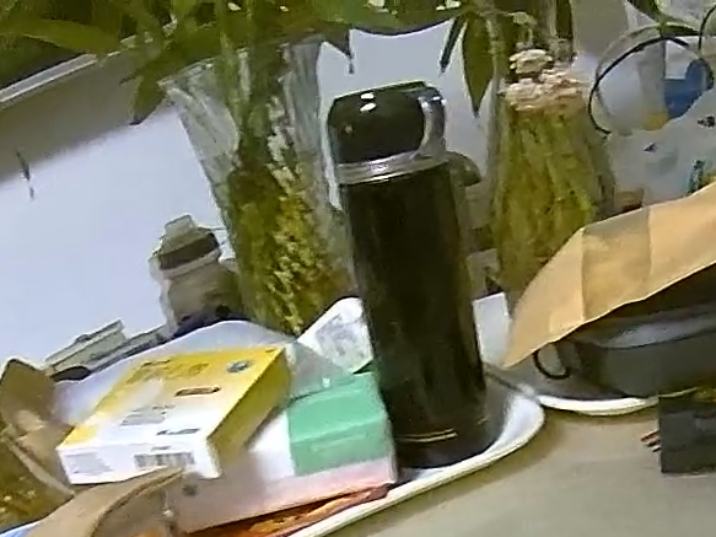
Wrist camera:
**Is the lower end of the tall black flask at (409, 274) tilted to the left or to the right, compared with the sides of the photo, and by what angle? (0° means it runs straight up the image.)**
right by 11 degrees

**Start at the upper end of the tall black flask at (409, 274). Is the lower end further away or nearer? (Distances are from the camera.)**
further away

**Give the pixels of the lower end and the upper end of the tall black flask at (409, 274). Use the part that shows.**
(449, 464) and (373, 88)

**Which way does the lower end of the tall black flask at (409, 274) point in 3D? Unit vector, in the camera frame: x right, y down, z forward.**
[0.23, 0.95, 0.20]

